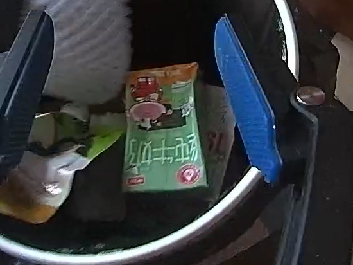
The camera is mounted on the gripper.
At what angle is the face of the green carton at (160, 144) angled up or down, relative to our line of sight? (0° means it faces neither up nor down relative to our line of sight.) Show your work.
Normal (right, down, forward): (-0.19, -0.35, -0.92)
Result: Up by 20 degrees
